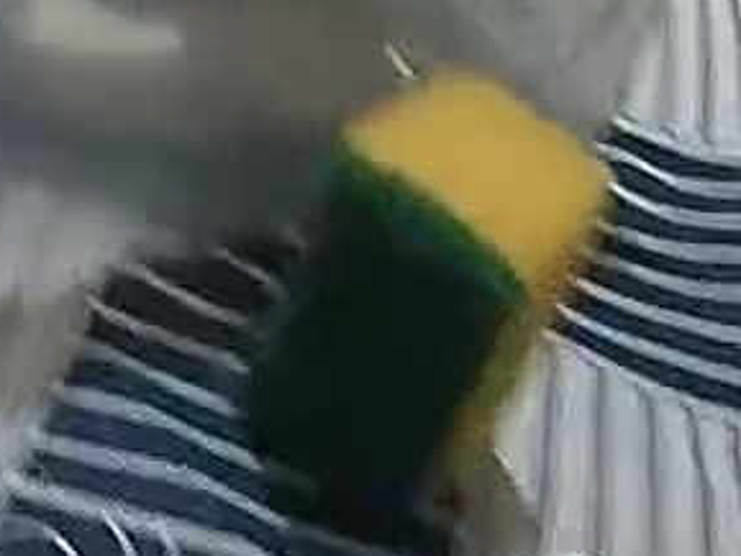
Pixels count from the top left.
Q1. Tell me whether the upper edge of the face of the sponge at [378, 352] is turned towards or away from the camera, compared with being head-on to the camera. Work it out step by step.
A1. Normal (right, down, forward): x=-0.51, y=0.52, z=-0.69
Result: Towards the camera

